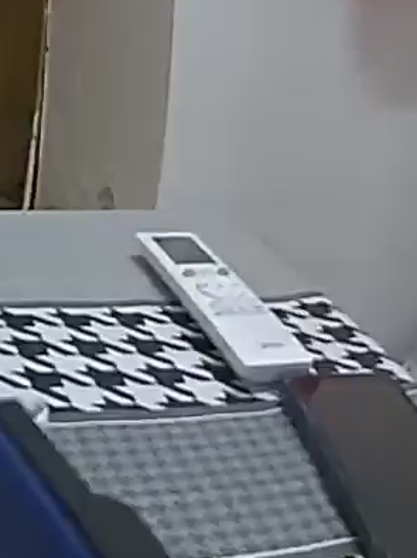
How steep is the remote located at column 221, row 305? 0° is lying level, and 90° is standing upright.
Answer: 0°.
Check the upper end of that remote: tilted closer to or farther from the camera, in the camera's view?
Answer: Farther from the camera.
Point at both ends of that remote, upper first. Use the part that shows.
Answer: column 145, row 225 and column 293, row 387
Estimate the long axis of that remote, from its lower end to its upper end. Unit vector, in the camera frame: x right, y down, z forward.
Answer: x=-0.44, y=-0.41, z=0.80
